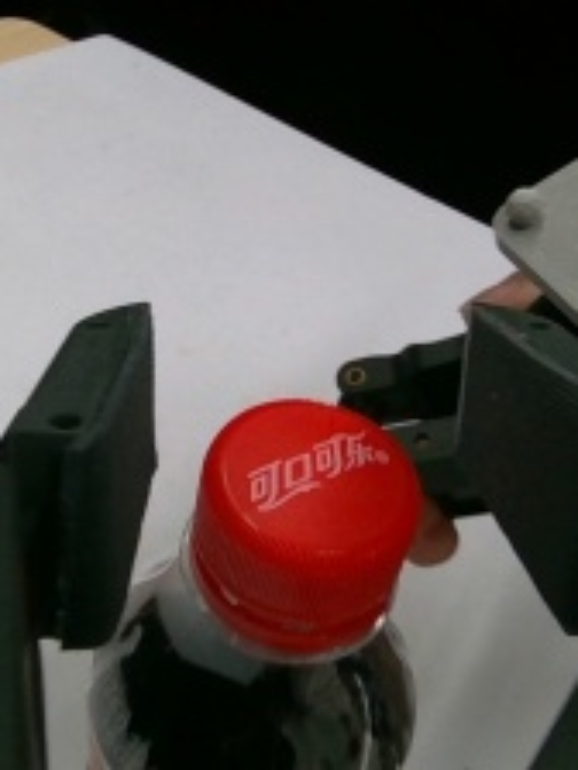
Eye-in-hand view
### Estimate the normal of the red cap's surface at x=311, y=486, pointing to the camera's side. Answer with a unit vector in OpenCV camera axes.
(0.16, -0.67, -0.72)

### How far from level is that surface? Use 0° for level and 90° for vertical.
5°

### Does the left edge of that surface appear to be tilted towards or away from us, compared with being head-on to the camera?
towards

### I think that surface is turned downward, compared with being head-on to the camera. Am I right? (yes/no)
no

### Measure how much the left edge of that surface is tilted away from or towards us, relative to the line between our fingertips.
towards by 7°

